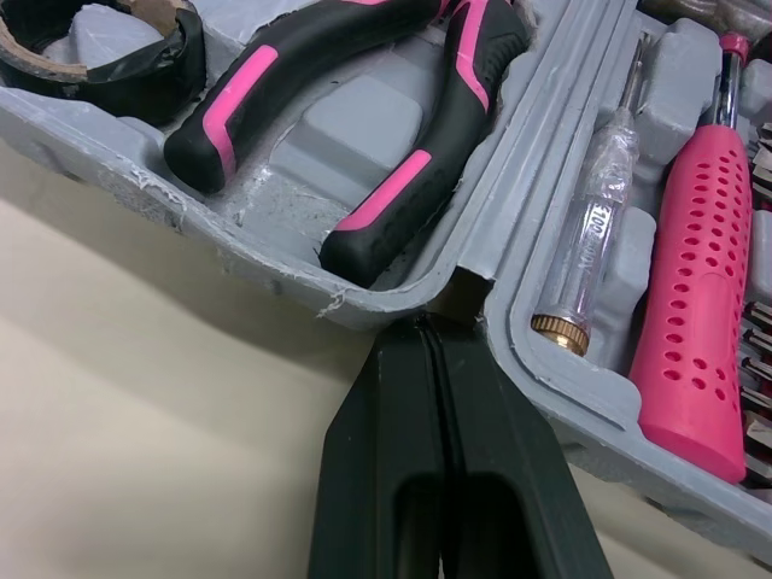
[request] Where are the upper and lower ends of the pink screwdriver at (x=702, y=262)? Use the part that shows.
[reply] (x=729, y=34) and (x=676, y=470)
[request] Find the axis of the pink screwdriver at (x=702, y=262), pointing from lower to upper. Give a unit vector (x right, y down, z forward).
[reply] x=0.42, y=-0.76, z=0.50
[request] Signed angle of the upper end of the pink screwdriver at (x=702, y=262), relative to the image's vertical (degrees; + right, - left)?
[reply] 7
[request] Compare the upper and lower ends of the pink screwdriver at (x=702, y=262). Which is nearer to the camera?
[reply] The lower end.
